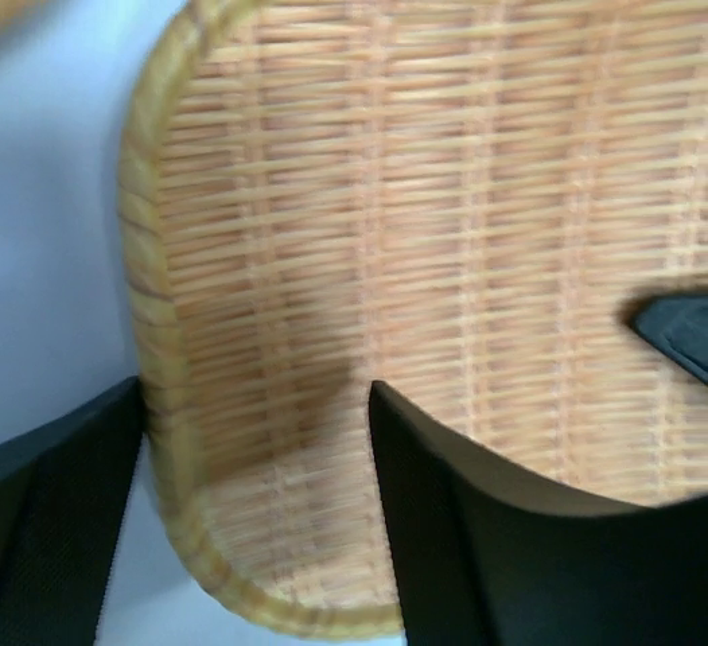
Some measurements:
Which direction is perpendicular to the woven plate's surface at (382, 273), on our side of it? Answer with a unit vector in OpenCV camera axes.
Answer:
x=0.36, y=0.27, z=-0.90
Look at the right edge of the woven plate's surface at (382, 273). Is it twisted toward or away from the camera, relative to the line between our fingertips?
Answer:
away
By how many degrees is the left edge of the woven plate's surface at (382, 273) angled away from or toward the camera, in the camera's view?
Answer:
24 deg toward
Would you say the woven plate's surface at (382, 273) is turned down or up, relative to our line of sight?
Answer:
down
